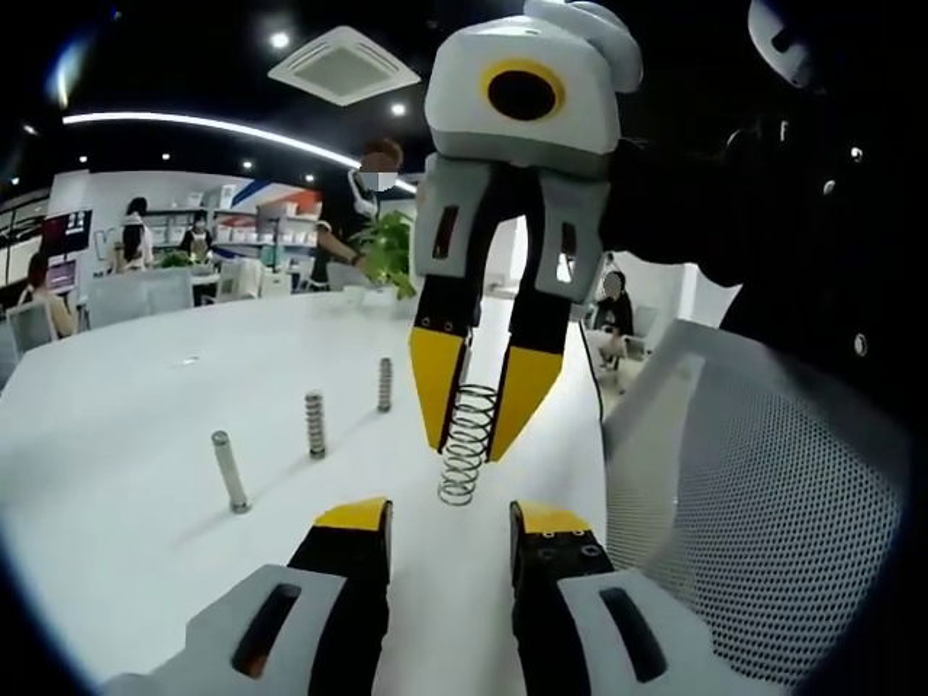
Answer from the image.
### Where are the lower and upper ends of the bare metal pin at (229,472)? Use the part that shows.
(242,512) and (219,430)

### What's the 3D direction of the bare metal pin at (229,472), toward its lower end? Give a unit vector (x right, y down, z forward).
x=-0.16, y=0.96, z=0.24

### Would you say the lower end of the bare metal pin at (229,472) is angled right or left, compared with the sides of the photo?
Right.

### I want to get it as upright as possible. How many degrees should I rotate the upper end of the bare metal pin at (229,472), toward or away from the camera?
Turn it away from the camera by 1 degree.

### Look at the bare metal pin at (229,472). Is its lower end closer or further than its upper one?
Further.

